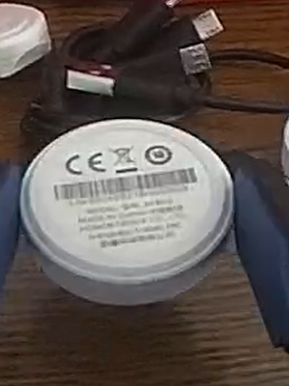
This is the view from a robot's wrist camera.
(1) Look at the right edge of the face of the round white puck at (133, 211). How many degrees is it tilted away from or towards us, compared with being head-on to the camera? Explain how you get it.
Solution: Normal (right, down, forward): [-0.01, -0.62, -0.78]
Result: Towards by 1 degree
